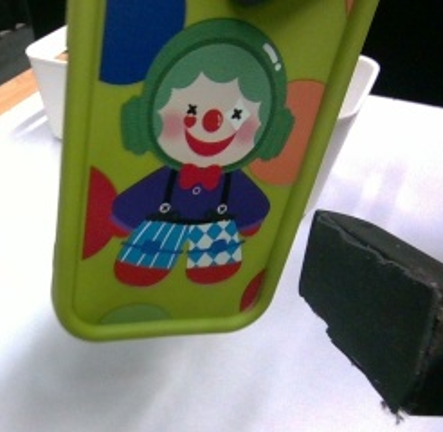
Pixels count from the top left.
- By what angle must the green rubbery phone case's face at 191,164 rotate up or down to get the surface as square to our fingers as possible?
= Turn it 8° up
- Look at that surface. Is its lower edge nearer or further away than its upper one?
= Further away
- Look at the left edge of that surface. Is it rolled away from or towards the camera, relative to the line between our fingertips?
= Towards
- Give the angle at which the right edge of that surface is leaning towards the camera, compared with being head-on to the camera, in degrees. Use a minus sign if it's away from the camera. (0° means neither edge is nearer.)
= -23
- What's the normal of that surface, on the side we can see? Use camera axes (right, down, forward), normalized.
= (0.42, 0.42, -0.80)
